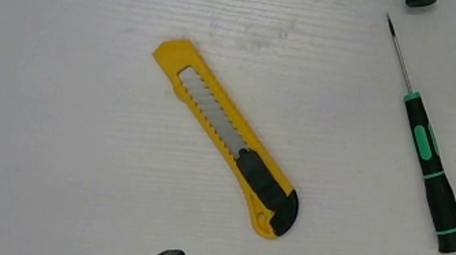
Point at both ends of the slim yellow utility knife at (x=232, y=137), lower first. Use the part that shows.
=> (x=292, y=228) and (x=167, y=40)
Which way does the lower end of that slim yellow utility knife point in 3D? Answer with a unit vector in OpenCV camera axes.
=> x=0.54, y=0.83, z=-0.16
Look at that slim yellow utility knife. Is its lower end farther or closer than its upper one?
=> Closer
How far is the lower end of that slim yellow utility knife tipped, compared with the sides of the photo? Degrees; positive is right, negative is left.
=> 34
